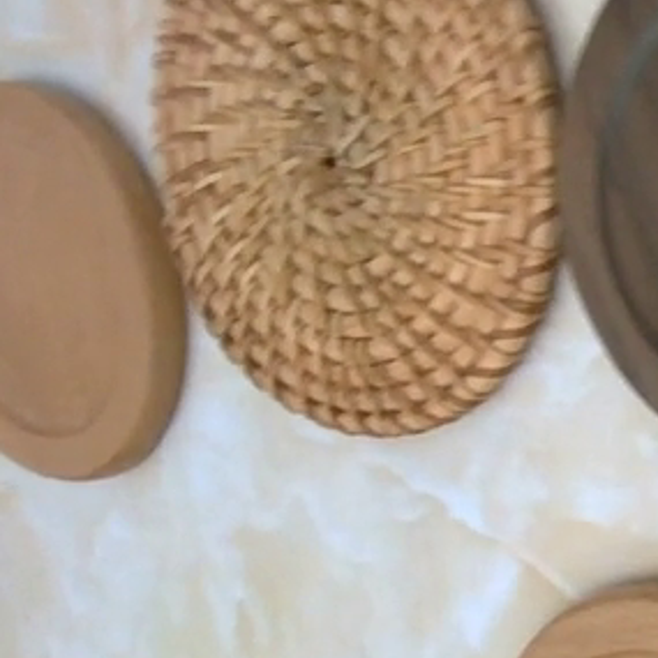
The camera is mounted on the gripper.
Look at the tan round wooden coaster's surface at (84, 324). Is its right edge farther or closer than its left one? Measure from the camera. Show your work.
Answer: Normal (right, down, forward): (-0.81, 0.04, -0.59)
Result: Closer
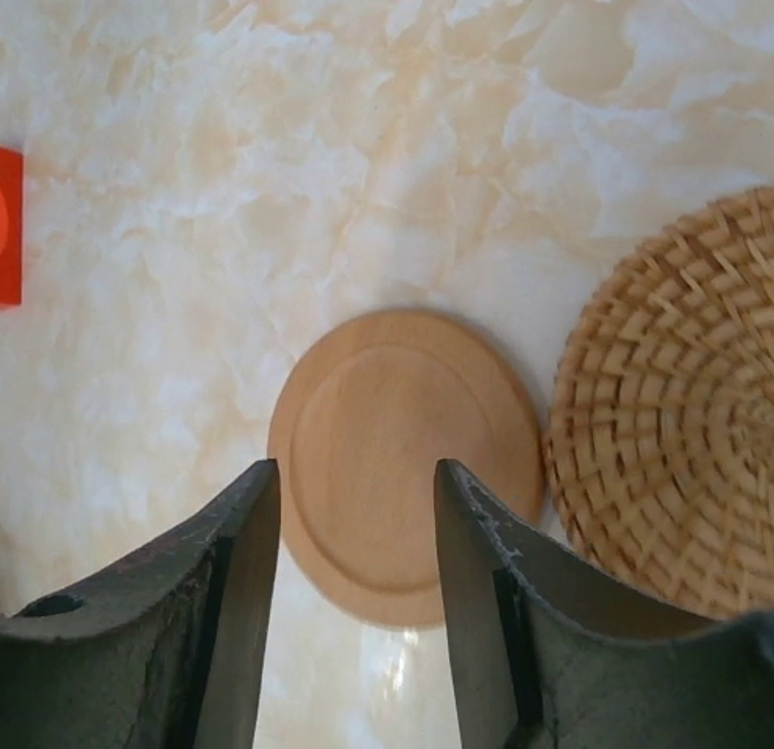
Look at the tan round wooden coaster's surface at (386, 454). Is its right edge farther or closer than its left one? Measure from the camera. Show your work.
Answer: Normal (right, down, forward): (-0.53, 0.00, -0.85)
Result: Closer
